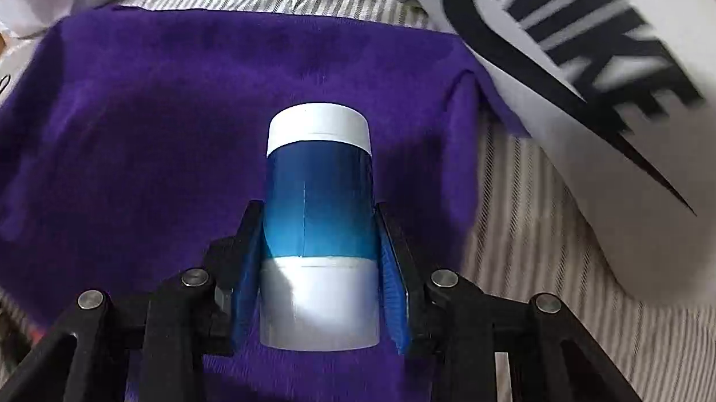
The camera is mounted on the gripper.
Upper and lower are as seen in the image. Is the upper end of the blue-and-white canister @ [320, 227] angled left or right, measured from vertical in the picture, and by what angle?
1 deg left
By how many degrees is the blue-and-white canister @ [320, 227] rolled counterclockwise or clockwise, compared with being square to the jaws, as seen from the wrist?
1 deg counterclockwise
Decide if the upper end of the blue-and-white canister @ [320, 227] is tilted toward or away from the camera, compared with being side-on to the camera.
Away
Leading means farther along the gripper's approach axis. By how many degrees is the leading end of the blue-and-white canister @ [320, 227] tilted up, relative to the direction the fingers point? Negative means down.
47
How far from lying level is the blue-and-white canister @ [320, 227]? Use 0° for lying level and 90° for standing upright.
4 deg
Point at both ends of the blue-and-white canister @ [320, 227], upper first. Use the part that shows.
[318, 102] and [322, 351]
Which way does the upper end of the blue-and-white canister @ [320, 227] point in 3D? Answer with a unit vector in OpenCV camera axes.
(-0.05, -0.97, 0.26)
